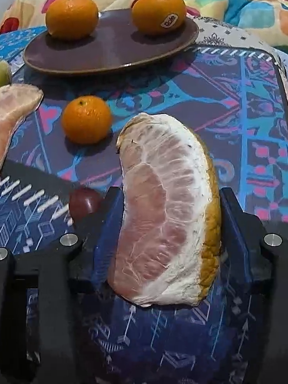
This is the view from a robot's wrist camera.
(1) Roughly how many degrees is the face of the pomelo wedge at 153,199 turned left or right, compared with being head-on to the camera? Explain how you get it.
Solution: Normal (right, down, forward): [-0.51, -0.40, -0.76]
Result: left by 31°
